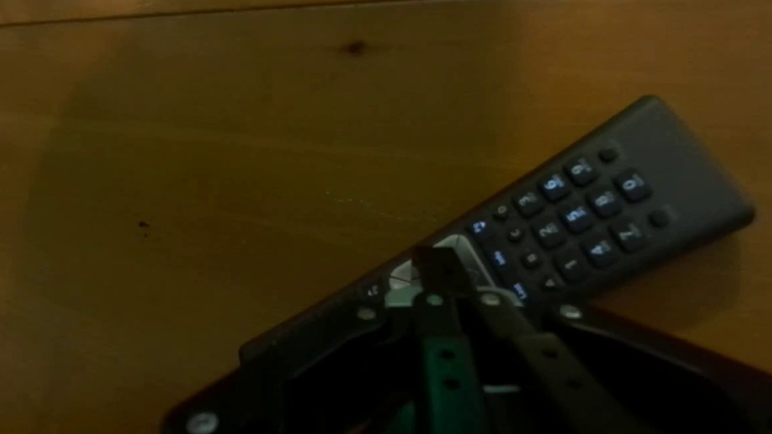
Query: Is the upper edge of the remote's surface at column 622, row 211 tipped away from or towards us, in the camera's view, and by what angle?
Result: 14 degrees away from us
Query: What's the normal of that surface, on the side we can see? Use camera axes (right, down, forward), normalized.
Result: (-0.33, -0.23, -0.92)
